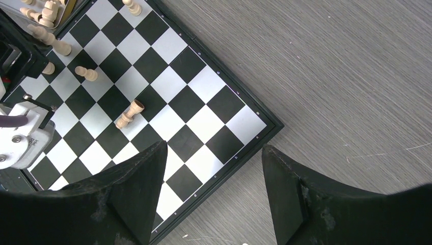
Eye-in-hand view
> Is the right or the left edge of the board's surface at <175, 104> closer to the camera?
right
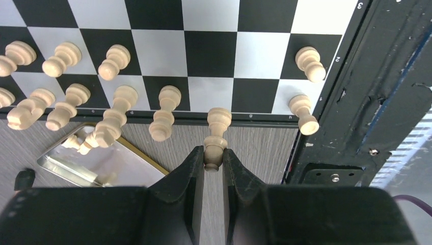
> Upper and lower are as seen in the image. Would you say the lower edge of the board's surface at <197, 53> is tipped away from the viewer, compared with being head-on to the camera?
yes
